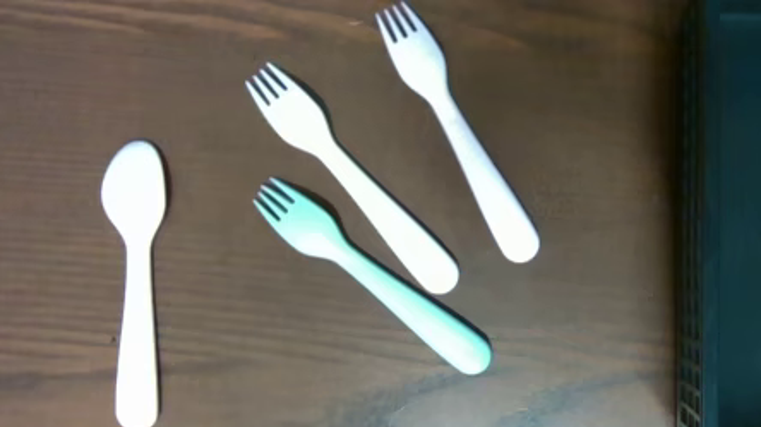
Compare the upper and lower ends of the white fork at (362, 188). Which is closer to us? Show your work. Ends: upper (255, 73); lower (453, 287)
Axis, lower to upper (right, down, forward): [-0.65, -0.72, 0.23]
Result: The lower end
